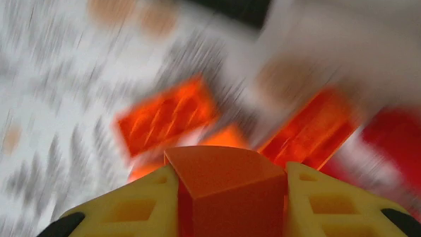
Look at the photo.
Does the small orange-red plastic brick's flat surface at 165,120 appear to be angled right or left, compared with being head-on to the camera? Left.
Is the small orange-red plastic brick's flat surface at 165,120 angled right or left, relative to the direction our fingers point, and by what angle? 7 deg left.
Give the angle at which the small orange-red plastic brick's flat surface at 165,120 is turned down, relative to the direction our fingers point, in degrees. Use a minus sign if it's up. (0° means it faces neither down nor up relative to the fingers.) -32
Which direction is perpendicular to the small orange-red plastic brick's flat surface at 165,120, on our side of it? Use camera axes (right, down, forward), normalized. (-0.17, 0.03, -0.98)
